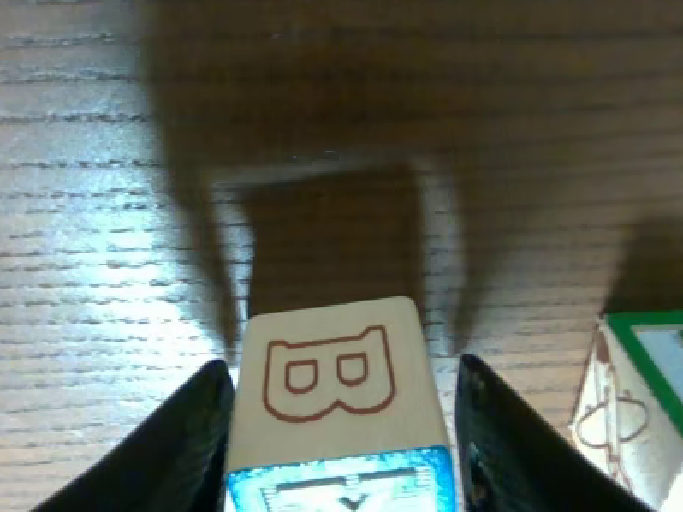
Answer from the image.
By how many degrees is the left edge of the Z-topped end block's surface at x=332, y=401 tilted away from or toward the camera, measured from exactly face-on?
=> away from the camera by 5 deg
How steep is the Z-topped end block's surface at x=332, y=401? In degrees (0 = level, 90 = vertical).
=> 80 deg
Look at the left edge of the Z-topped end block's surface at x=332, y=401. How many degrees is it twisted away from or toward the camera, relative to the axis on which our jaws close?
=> away from the camera by 4 deg
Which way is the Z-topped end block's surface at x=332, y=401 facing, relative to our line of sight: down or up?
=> up
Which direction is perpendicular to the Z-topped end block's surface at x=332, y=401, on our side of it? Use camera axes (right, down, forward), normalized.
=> (-0.06, -0.73, -0.68)
